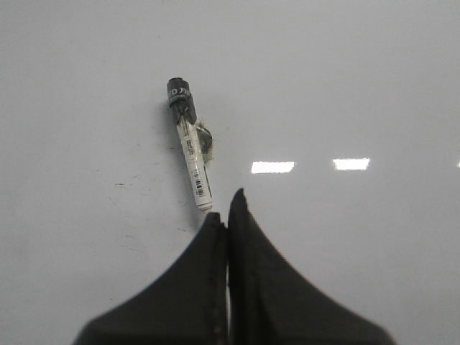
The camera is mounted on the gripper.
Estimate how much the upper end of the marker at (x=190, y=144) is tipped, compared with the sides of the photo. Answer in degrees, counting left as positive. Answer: 12
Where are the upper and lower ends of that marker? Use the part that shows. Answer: (x=176, y=77) and (x=205, y=209)
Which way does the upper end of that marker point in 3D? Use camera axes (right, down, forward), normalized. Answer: x=-0.21, y=-0.98, z=-0.05
